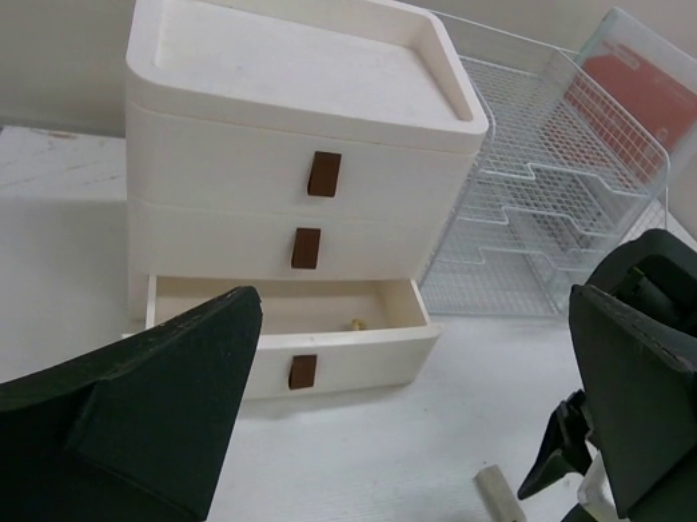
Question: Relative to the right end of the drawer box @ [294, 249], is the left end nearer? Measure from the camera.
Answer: yes

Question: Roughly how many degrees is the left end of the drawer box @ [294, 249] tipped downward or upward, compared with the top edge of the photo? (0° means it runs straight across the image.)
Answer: 3 deg upward

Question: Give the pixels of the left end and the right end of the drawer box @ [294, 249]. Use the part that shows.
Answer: [125, 241] and [441, 255]

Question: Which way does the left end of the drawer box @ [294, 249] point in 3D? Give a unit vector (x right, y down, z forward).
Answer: x=-0.96, y=-0.04, z=-0.29

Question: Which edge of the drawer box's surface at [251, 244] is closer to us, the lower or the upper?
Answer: the upper edge

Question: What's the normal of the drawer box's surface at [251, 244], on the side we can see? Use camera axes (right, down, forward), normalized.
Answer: x=0.17, y=0.71, z=-0.69

